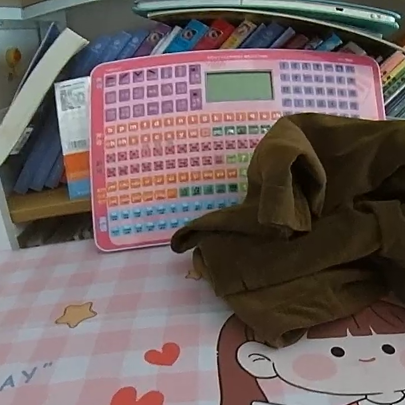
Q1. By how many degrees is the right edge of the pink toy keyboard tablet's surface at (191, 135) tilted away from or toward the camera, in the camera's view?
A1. Toward by 2°

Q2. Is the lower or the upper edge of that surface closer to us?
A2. Lower

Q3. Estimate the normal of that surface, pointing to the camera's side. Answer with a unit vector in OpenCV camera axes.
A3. [-0.01, -0.13, -0.99]

